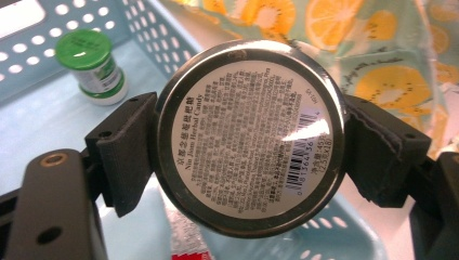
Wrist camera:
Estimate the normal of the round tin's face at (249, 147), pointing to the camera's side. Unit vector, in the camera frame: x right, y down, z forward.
(0.03, 0.09, -1.00)
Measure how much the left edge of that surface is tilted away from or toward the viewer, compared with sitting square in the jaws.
toward by 2°
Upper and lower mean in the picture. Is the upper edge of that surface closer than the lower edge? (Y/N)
Y
